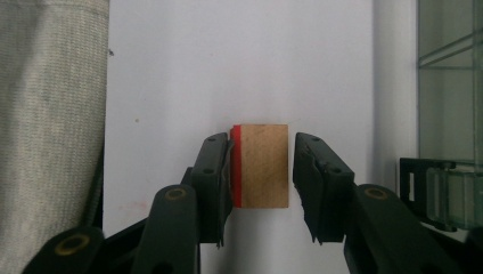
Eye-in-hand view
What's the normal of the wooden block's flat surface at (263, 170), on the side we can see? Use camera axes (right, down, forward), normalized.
(0.00, 0.01, -1.00)

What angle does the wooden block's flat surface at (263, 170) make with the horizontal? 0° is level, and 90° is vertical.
2°

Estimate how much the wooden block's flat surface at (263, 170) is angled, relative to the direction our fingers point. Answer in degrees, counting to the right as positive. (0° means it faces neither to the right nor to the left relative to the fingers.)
-1

